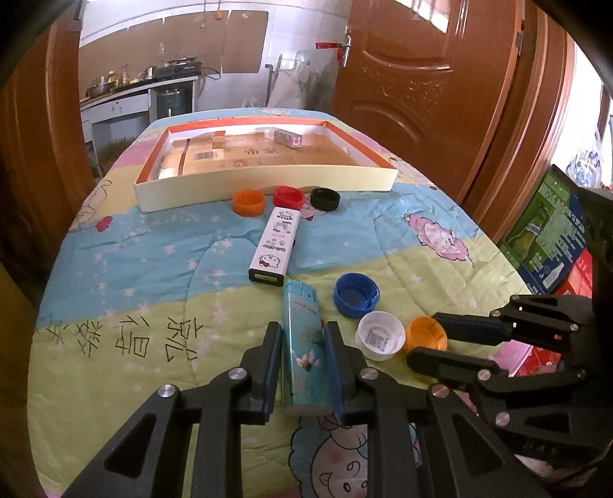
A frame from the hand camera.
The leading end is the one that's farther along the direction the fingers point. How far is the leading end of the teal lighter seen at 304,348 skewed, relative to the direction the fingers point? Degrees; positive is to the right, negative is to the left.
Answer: -3
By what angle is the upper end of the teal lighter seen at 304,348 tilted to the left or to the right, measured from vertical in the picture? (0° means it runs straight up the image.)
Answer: 4 degrees to the left
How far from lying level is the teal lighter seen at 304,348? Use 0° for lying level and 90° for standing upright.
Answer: 7 degrees
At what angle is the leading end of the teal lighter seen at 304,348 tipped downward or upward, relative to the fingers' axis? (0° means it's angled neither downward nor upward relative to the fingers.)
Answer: 27 degrees upward
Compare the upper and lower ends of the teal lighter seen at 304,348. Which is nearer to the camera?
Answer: the lower end
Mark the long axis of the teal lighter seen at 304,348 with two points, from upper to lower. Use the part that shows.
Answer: 300,279 and 308,417
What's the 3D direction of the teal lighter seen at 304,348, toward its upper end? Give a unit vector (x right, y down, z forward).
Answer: x=-0.06, y=-0.61, z=0.79
